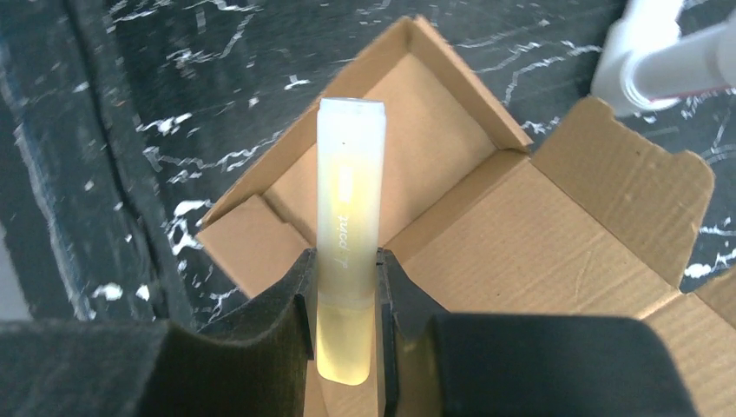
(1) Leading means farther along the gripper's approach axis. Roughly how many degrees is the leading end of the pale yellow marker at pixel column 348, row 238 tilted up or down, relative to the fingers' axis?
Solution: up by 59 deg
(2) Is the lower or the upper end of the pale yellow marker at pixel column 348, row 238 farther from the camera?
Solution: lower
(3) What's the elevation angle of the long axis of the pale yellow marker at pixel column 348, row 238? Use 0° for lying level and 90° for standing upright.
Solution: 9 deg
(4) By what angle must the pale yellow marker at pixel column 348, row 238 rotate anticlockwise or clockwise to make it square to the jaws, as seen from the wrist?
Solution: turn it anticlockwise by 3 deg
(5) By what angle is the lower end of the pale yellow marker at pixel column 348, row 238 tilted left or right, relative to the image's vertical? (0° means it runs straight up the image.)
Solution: left by 2 deg
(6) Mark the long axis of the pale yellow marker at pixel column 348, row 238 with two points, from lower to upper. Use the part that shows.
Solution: column 344, row 384 and column 351, row 98
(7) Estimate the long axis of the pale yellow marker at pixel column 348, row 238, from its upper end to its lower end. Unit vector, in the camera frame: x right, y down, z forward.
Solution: (-0.04, 0.95, 0.32)
